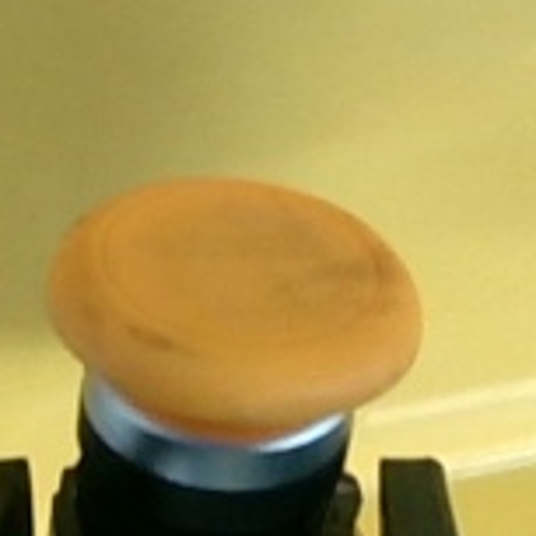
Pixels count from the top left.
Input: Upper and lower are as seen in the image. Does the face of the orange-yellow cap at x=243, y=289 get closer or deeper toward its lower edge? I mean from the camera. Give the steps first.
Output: Normal (right, down, forward): (0.10, -0.73, -0.67)
Result: closer
